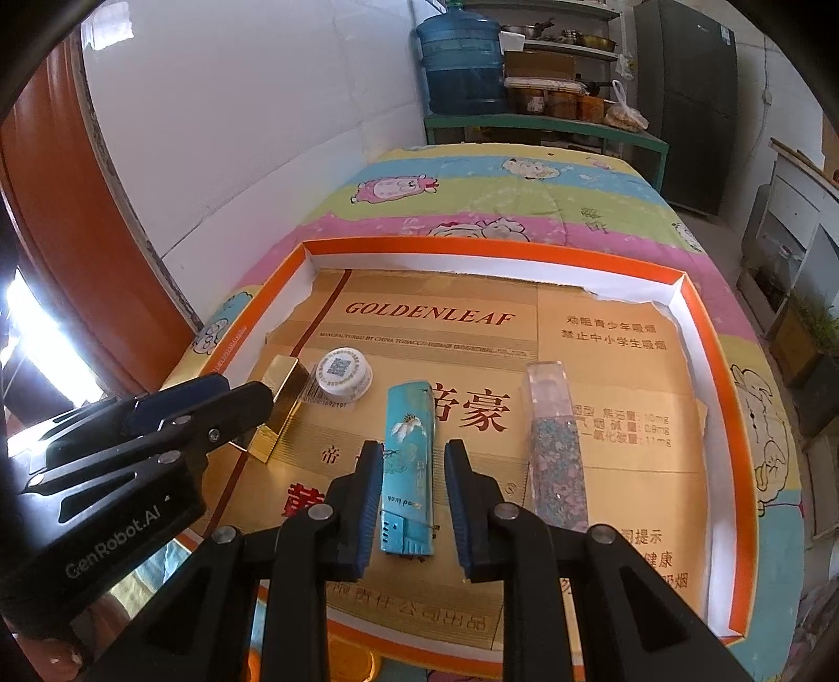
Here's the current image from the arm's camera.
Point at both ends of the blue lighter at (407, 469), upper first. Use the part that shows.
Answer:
(407, 380) and (408, 557)
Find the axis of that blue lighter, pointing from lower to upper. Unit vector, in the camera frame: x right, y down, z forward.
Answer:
[-0.02, -0.75, 0.66]
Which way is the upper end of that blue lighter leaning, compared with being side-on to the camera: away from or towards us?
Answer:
away
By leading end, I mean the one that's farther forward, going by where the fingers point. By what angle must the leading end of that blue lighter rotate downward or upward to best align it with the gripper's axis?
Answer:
turn it down by 39°
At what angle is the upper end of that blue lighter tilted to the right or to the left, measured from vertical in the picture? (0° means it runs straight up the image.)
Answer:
0°
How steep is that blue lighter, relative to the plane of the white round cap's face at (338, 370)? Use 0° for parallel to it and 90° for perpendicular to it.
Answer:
0°
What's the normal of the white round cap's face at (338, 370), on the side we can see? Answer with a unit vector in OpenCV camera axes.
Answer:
[-0.15, -0.64, -0.75]
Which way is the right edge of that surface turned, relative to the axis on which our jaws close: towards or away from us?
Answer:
towards
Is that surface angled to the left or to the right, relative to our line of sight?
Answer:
left
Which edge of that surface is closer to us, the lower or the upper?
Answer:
lower
